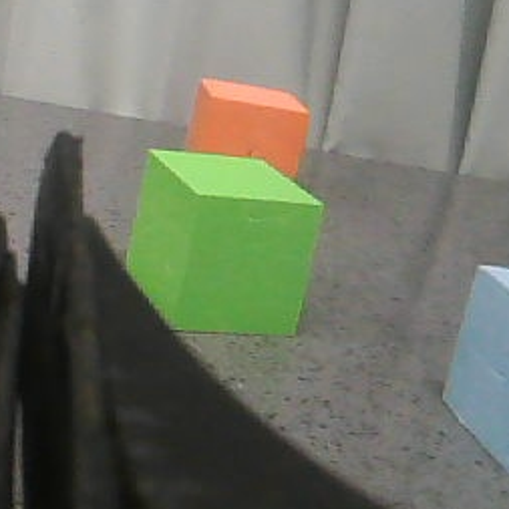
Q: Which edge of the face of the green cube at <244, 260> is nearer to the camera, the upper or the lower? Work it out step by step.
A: Normal (right, down, forward): (0.42, 0.39, -0.82)
Result: upper
